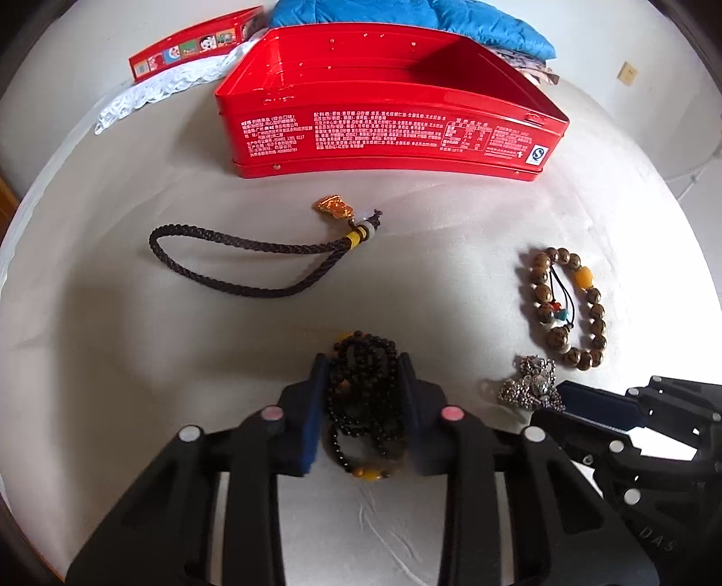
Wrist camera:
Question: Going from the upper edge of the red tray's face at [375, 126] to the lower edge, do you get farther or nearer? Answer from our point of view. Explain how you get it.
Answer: Normal (right, down, forward): x=0.10, y=0.90, z=-0.42
Result: Farther

